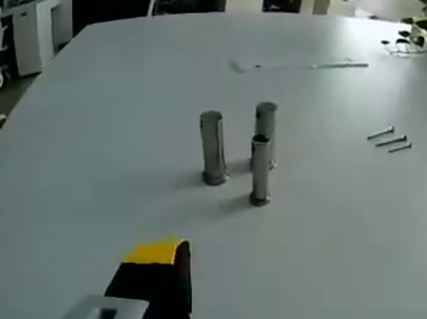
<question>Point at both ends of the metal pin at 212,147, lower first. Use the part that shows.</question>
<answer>216,184 and 210,110</answer>
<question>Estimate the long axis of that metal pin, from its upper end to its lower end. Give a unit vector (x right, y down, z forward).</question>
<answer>[0.07, 0.79, 0.61]</answer>
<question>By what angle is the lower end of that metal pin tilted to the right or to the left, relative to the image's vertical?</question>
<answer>5° to the right</answer>
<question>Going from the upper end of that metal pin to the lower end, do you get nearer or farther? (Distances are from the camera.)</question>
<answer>farther</answer>
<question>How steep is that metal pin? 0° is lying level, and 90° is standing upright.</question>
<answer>89°</answer>
